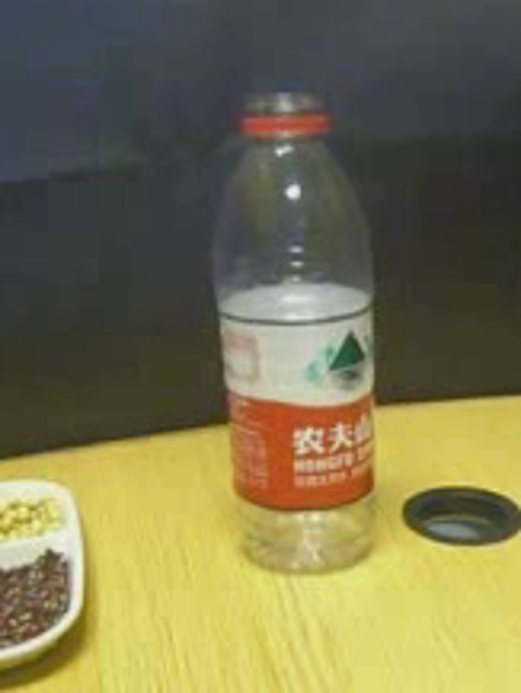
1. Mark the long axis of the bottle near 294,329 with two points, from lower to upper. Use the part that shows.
312,570 and 270,93
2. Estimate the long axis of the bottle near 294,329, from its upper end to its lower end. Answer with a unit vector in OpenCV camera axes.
x=0.08, y=0.99, z=0.12
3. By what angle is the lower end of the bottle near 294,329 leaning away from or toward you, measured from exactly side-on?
Away from me by 6 degrees
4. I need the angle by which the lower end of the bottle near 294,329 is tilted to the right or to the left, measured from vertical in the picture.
To the right by 5 degrees
